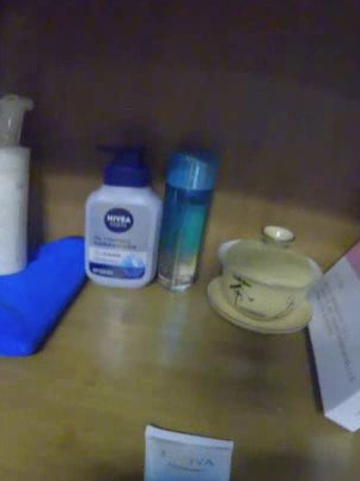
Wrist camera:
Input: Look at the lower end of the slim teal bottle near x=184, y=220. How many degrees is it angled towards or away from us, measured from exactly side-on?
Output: 23° away.
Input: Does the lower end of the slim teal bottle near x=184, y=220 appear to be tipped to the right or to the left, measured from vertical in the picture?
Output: Left.
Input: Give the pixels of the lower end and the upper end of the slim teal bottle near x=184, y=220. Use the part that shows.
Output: x=174, y=291 and x=195, y=150
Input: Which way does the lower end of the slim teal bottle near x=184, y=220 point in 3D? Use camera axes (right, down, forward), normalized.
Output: (-0.10, 0.90, 0.43)
